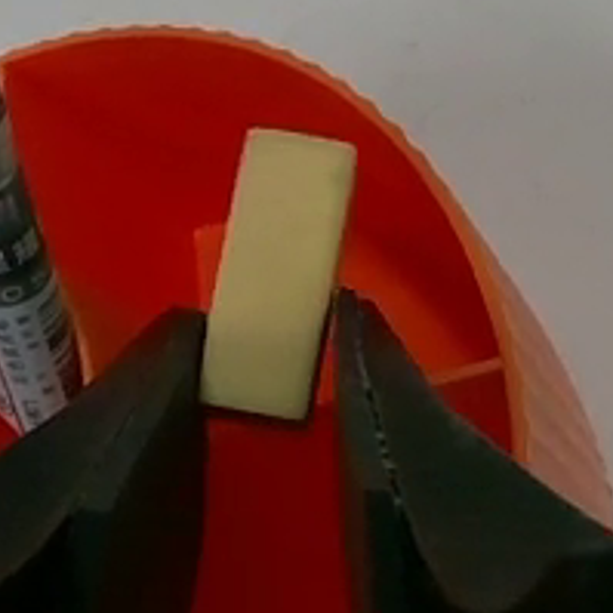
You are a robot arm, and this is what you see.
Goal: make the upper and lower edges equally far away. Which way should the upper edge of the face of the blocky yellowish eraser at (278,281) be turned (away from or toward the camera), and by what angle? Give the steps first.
Normal (right, down, forward): (-0.05, -0.10, -0.99)
Result: turn it 7° toward the camera

